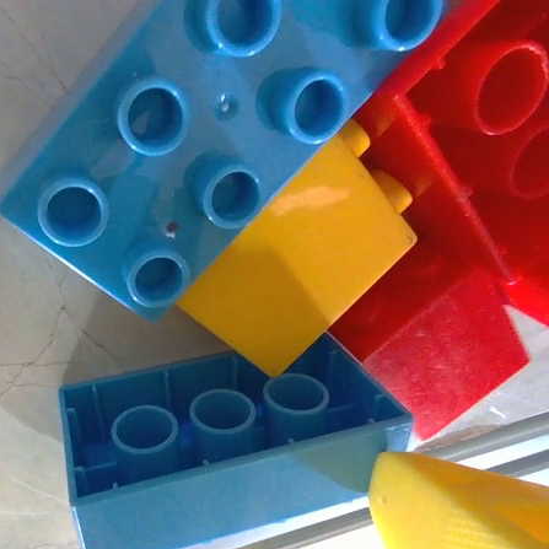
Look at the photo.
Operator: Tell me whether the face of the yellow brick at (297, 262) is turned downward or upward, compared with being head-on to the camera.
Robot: down
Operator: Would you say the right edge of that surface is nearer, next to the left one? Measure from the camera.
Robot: nope
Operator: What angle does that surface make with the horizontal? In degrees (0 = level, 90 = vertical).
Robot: 1°
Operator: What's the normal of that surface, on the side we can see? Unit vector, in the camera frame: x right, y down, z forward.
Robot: (0.42, 0.43, -0.80)
